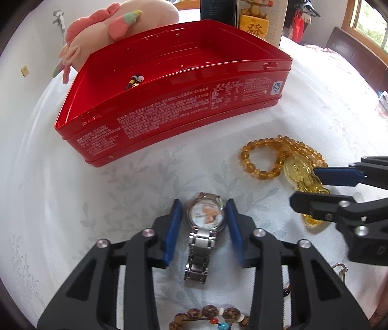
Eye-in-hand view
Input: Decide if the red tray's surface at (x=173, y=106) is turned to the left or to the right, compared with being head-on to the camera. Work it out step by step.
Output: Normal (right, down, forward): [0.36, 0.80, -0.48]
Result: To the right
